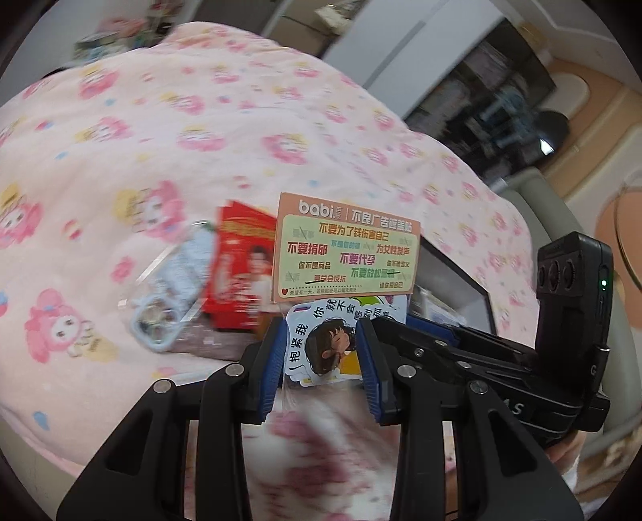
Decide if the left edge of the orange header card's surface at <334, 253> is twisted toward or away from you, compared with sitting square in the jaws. toward me
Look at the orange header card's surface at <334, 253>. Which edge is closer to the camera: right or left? the left edge
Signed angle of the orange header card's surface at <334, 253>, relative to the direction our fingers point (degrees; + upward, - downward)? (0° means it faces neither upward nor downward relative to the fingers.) 6
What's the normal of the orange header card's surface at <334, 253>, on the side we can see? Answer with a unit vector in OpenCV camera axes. (0.44, 0.14, -0.89)
